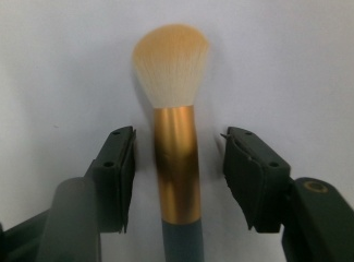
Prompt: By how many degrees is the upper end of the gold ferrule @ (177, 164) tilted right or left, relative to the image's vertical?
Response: left by 4 deg

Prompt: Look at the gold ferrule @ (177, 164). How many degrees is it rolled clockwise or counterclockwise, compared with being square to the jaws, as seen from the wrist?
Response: counterclockwise by 5 deg

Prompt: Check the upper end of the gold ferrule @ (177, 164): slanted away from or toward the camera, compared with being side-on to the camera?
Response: toward the camera

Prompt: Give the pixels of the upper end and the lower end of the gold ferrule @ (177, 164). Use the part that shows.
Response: (172, 107) and (181, 224)

